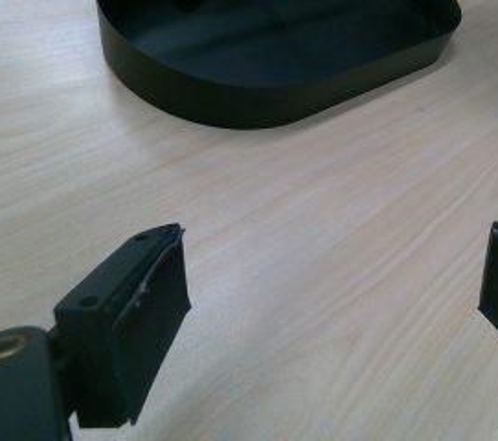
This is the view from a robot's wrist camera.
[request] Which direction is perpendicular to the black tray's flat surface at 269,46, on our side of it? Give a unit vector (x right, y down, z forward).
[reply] [0.17, -0.54, -0.83]
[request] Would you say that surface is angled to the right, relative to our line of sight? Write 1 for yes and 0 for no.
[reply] 1
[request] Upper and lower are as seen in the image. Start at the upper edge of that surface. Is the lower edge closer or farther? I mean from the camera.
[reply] Closer.
